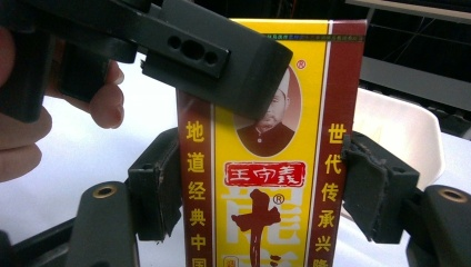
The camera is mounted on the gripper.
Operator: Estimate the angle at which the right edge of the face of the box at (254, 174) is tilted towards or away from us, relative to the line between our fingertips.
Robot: 3 degrees away from us
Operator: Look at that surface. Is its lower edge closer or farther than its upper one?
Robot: farther
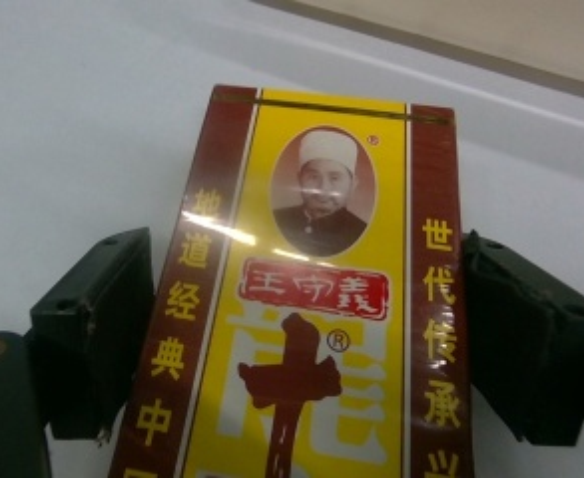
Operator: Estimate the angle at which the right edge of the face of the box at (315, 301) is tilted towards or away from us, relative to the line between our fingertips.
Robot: 2 degrees towards us
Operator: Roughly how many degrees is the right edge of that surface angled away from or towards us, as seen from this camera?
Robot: 7 degrees away from us
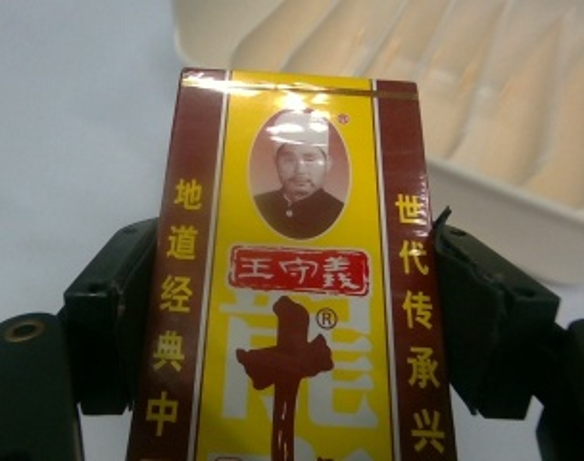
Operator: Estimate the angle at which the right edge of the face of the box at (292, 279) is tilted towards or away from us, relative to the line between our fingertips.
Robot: 0 degrees
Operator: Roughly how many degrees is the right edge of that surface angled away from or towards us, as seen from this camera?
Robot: 7 degrees away from us
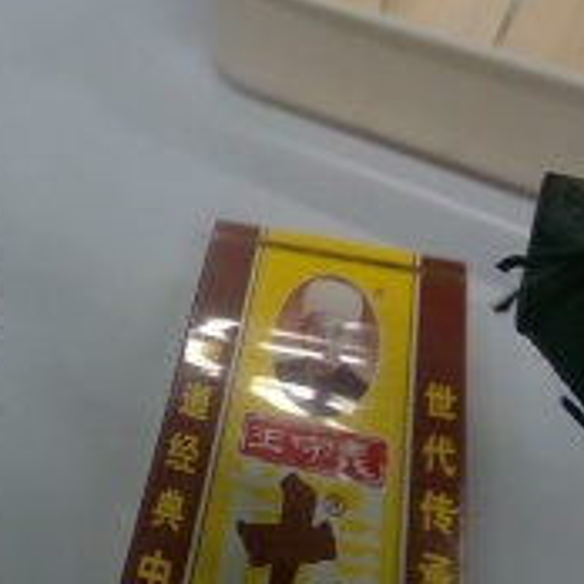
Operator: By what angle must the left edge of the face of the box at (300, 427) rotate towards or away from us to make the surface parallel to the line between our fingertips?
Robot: turn it 3 degrees towards us
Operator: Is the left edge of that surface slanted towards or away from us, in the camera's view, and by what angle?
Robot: 6 degrees towards us
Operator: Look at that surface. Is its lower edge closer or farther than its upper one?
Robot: closer
